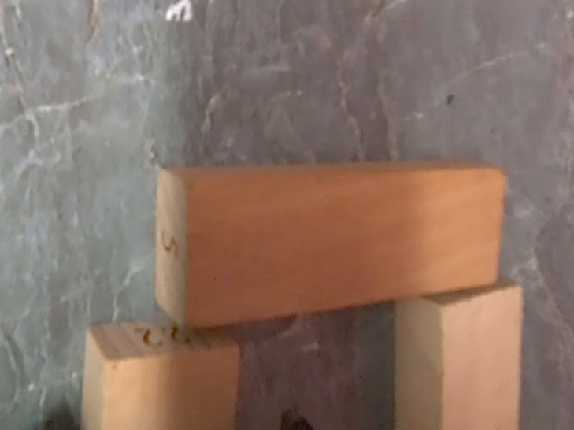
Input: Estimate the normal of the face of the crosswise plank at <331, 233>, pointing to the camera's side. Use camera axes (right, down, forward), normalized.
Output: [0.56, 0.17, -0.81]
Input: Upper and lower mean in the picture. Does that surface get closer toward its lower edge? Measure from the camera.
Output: no
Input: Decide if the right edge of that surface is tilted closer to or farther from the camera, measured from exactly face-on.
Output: farther
